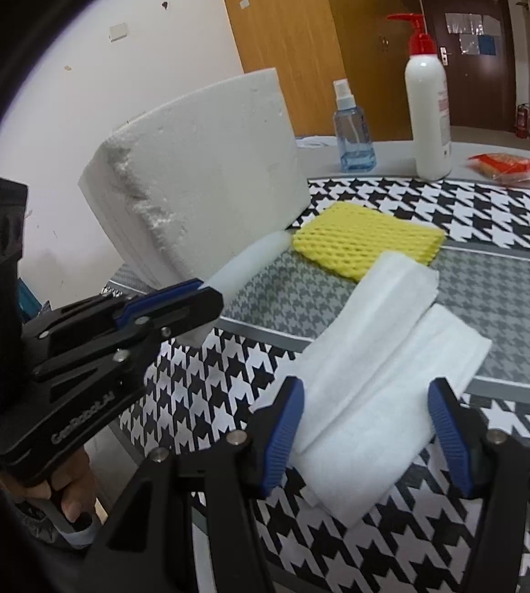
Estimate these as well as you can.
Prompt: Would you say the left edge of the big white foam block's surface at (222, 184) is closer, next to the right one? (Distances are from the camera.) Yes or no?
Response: Yes.

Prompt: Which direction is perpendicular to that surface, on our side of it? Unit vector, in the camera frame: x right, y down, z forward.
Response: x=0.71, y=0.20, z=-0.68

